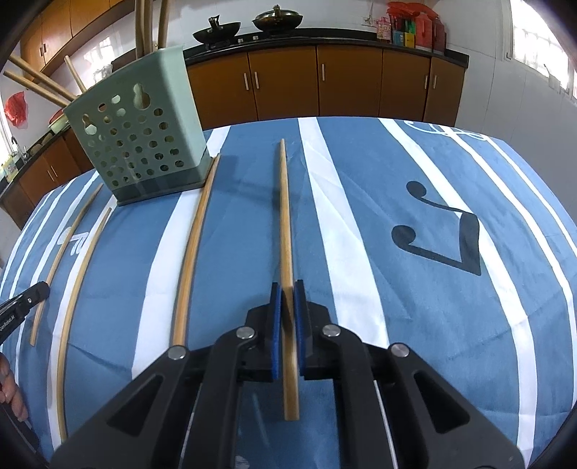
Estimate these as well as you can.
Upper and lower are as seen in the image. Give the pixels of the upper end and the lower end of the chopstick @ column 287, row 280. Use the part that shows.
column 282, row 139 and column 292, row 420
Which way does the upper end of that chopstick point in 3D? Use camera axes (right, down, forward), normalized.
(-0.04, -0.76, 0.65)
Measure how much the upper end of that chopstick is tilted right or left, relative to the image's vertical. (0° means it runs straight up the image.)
left by 2°
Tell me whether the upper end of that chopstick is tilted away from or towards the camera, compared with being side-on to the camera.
away from the camera
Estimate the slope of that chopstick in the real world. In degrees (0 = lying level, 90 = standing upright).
0°
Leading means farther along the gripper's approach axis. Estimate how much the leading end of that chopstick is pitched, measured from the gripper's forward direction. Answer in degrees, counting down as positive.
-35
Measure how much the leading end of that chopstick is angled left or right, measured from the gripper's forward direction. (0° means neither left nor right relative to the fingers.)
left by 2°
